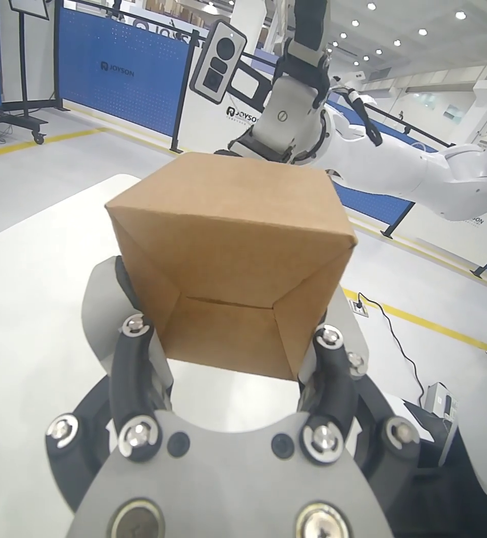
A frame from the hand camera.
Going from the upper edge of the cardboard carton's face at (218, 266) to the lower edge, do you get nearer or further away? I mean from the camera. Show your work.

Normal (right, down, forward): x=-0.10, y=0.66, z=-0.74
Result: further away

